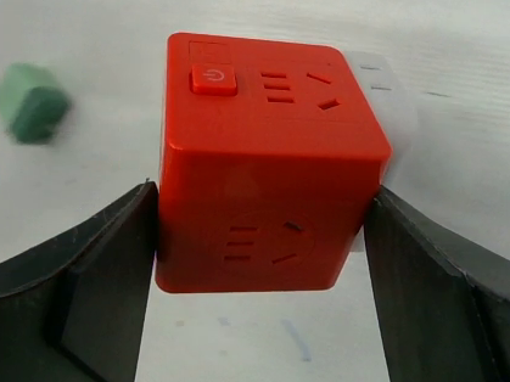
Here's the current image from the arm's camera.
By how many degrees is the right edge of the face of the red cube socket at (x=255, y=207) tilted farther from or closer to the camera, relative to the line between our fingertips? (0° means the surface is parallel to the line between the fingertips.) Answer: Farther by 8 degrees
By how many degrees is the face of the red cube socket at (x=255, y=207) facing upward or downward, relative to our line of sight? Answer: Down by 44 degrees
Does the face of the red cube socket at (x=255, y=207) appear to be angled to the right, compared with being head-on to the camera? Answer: Yes
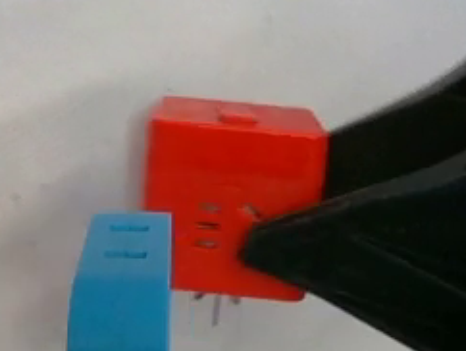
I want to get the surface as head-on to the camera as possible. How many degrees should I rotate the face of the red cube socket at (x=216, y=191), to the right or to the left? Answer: Turn it right by 3 degrees
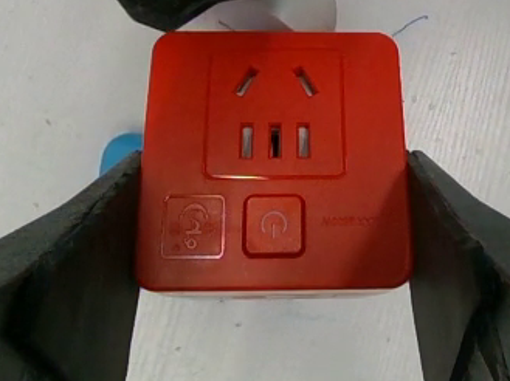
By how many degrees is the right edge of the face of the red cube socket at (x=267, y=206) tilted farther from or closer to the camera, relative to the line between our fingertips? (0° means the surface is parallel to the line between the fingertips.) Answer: Farther by 2 degrees
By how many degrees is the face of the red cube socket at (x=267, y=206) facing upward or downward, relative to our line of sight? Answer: Up by 10 degrees
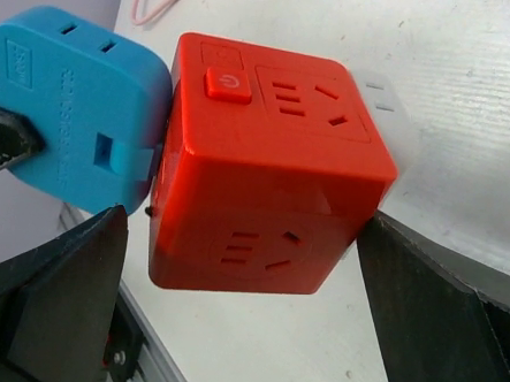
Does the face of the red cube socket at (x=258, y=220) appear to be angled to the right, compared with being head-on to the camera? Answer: Yes
